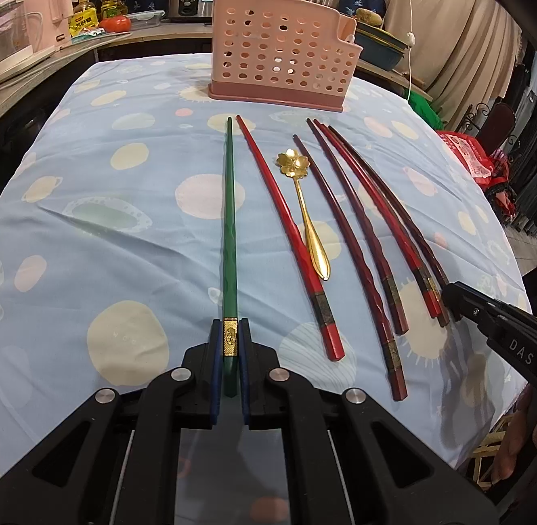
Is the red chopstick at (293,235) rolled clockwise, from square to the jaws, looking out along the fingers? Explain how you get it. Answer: Ends: upper (236,115); lower (337,360)
Axis, lower to upper (right, down, forward): [-0.28, -0.86, 0.43]
Fingers: [-0.16, -0.27, 0.95]
Result: no
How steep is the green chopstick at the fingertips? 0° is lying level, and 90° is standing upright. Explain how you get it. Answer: Ends: upper (228,117); lower (231,396)
Axis, lower to upper (right, down, forward): [-0.09, -0.86, 0.50]
Up: [0.20, -0.49, -0.85]
Result: 2 deg
